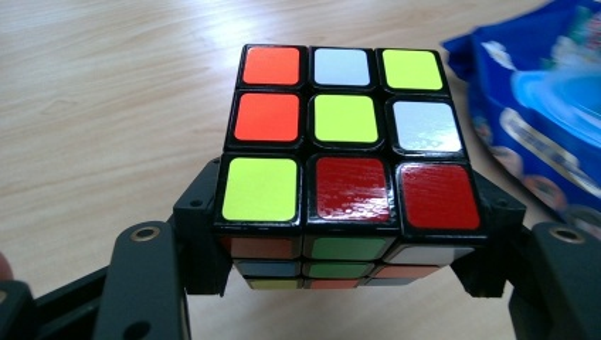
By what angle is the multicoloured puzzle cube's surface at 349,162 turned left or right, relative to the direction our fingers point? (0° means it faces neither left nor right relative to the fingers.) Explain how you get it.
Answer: Normal (right, down, forward): (0.01, -0.45, -0.89)
Fingers: (0.00, -0.30, 0.95)
Result: 1° right
